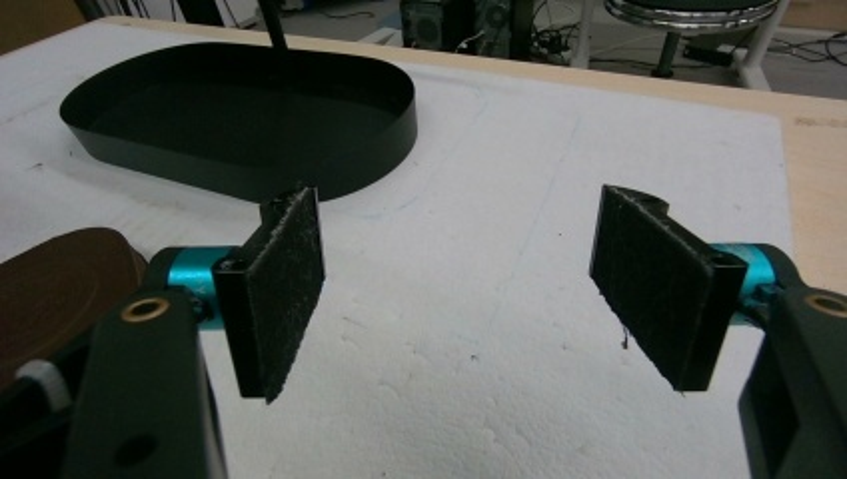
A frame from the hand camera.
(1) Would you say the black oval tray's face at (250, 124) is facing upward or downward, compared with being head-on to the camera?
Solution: up
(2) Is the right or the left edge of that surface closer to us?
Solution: the right edge
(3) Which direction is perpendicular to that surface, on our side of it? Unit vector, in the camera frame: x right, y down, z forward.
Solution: (-0.09, -0.69, -0.72)
